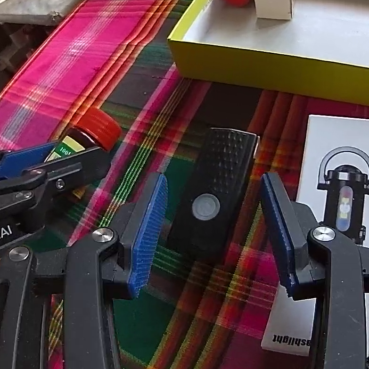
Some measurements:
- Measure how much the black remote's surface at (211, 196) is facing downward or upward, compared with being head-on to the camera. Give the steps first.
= Normal (right, down, forward): [-0.27, -0.36, -0.89]
Result: up by 19°
